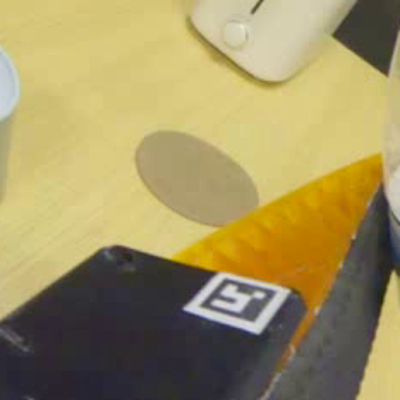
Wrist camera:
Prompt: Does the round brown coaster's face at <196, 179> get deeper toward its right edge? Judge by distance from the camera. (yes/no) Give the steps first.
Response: Normal (right, down, forward): (0.41, -0.56, -0.72)
Result: Yes

